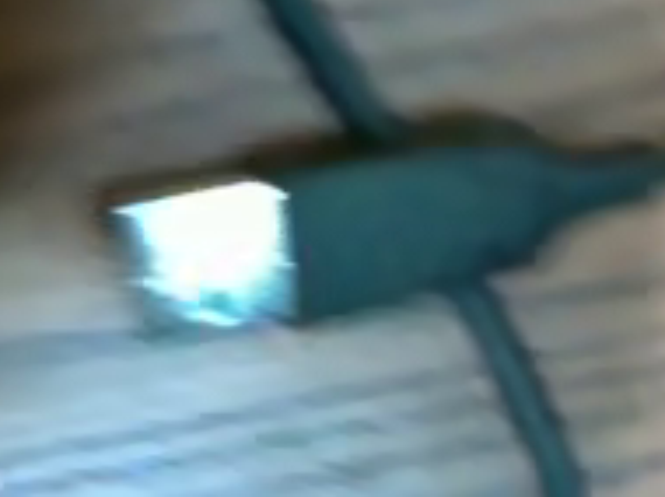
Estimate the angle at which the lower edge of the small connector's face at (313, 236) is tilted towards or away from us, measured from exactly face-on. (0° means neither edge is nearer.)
23° away.
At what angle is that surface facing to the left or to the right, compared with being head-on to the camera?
13° right.
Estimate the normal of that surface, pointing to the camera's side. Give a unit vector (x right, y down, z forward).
(0.23, 0.39, -0.89)
